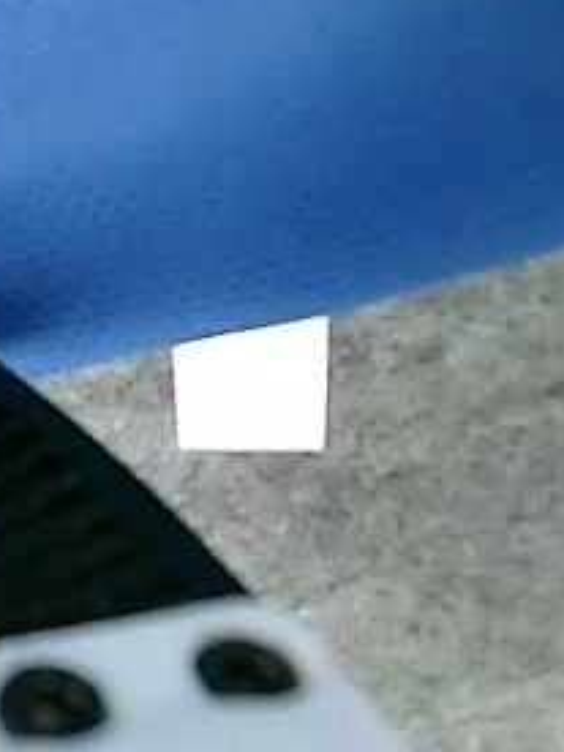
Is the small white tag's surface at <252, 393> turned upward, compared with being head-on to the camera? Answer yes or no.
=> no
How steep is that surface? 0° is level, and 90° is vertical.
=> 0°
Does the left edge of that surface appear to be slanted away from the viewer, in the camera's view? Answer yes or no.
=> no
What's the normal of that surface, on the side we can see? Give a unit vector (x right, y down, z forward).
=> [0.27, 0.70, -0.67]
